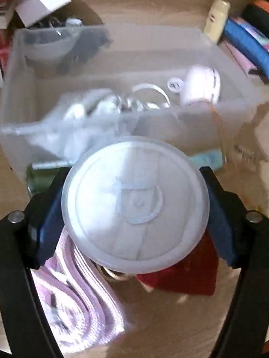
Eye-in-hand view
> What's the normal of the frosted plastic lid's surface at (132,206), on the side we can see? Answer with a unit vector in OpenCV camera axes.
[0.13, -0.38, -0.92]
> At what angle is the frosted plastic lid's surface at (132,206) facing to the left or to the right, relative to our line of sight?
right by 7 deg
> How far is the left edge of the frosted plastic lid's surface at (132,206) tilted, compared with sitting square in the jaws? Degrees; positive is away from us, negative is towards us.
-7
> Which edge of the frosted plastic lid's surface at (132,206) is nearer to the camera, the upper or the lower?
lower
